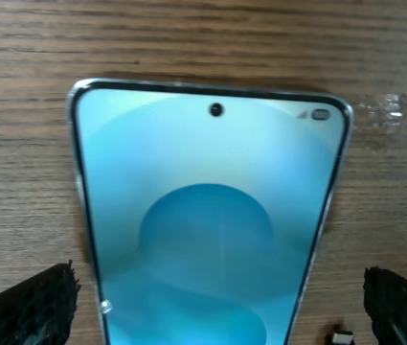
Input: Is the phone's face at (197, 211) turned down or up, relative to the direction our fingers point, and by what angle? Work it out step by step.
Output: Normal (right, down, forward): x=0.02, y=0.47, z=-0.88
Fingers: x=0.07, y=-0.44, z=0.90
Result: down by 2 degrees
